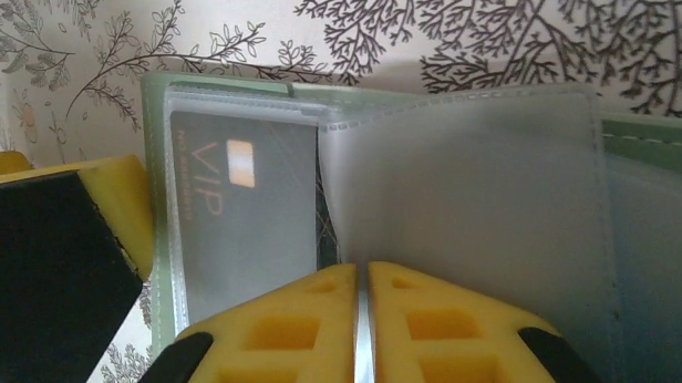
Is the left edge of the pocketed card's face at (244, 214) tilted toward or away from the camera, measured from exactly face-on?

away from the camera

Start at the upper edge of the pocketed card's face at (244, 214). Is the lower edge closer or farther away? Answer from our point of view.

farther away

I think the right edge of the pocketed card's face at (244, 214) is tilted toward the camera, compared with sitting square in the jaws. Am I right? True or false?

true

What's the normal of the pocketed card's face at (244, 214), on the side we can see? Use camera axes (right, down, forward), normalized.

(-0.53, 0.30, -0.79)

